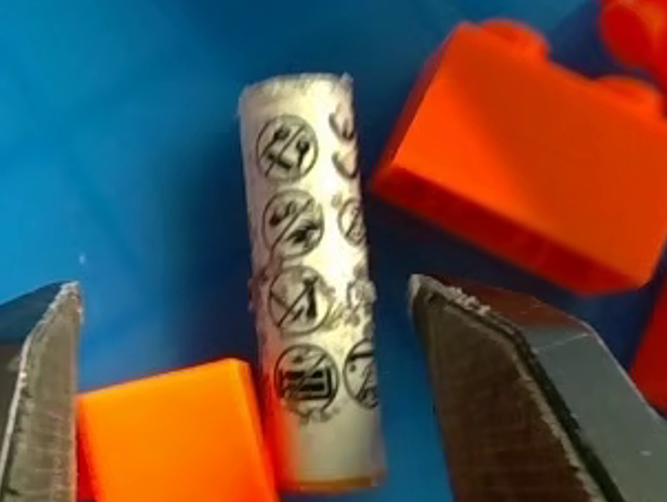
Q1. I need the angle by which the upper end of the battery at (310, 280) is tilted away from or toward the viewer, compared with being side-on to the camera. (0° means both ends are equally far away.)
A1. Away by 5°.

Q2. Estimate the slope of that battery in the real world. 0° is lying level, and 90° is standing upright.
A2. 0°.

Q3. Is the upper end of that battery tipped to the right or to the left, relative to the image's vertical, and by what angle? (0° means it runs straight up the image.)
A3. Left by 7°.

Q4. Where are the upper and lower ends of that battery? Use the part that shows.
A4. (285, 76) and (334, 490)

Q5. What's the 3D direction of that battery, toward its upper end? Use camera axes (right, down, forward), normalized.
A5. [-0.12, -0.99, 0.11]

